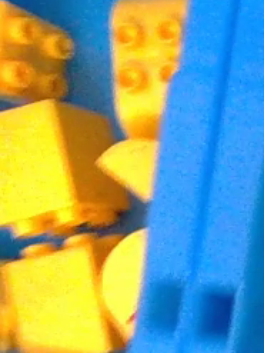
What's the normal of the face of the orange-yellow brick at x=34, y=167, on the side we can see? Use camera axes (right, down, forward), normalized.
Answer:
(-0.52, -0.13, -0.85)
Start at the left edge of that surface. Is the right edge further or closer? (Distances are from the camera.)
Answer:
closer
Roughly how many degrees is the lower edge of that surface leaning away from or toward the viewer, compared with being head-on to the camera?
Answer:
10° toward the viewer
